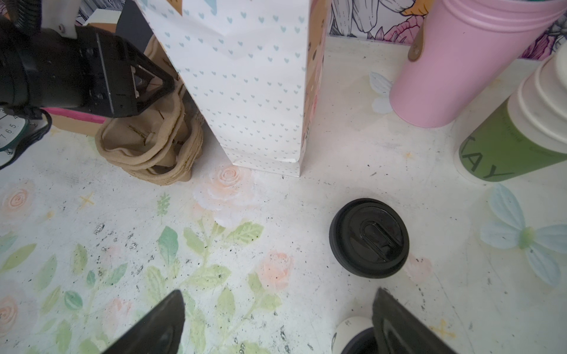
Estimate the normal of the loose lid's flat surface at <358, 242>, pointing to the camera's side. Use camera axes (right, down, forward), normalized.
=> (-0.03, -0.40, -0.92)
